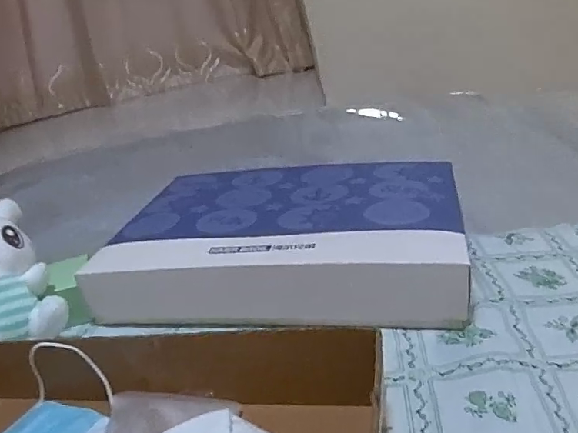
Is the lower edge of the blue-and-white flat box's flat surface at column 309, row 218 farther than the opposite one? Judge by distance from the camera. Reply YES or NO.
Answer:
NO
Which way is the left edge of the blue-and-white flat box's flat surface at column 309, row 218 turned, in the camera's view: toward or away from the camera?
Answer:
Away
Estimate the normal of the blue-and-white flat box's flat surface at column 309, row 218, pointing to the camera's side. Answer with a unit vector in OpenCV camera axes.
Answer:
[-0.15, -0.92, -0.37]
